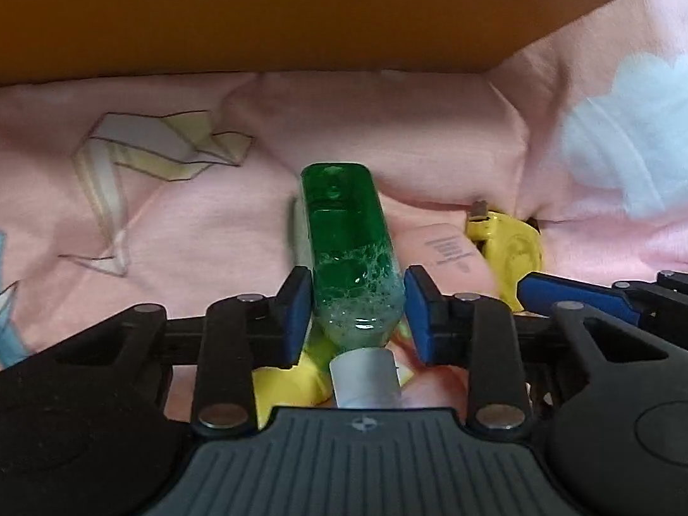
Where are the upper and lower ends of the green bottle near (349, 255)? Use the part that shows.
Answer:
(333, 160) and (366, 348)
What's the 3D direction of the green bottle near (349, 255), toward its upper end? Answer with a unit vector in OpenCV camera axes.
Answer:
[-0.14, -0.85, 0.52]
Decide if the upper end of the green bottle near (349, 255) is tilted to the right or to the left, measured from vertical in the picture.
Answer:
left
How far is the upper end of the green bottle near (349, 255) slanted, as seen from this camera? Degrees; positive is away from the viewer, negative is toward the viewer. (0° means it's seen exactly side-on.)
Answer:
33
